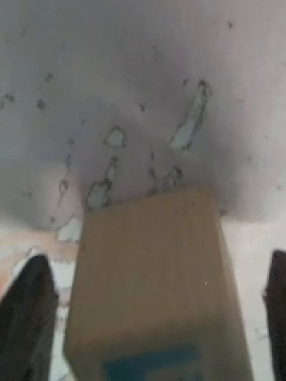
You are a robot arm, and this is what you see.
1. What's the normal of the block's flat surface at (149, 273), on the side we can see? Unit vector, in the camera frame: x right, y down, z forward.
[-0.26, -0.71, -0.65]
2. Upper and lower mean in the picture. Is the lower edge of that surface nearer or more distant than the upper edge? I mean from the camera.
Nearer
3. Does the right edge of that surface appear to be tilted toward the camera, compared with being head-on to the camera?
Yes
